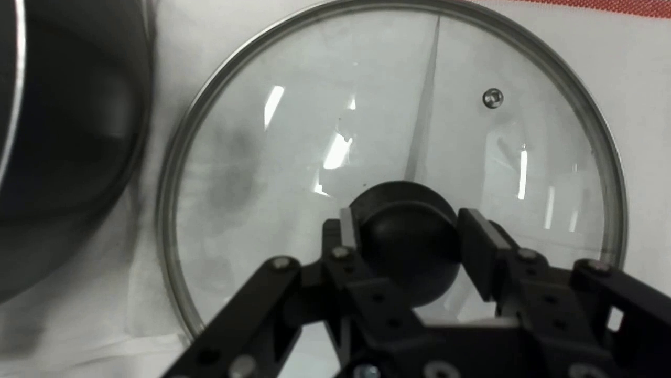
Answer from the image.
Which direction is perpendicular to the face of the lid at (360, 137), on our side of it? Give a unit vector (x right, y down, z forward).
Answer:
[-0.01, 0.08, -1.00]
